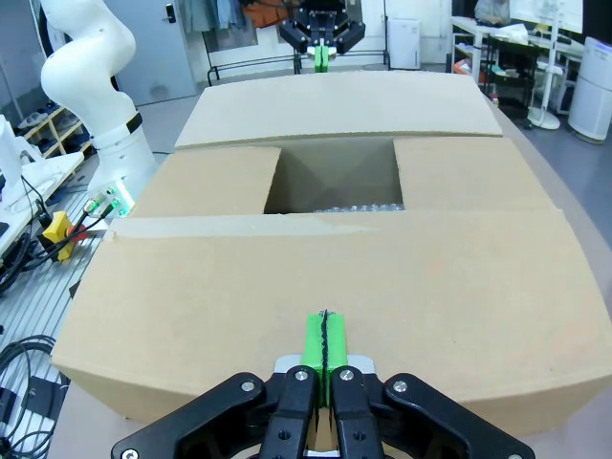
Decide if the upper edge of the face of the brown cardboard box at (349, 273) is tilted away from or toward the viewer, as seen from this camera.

Away from the viewer

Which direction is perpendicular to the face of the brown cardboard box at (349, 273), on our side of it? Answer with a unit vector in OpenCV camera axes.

[-0.12, -0.75, -0.65]

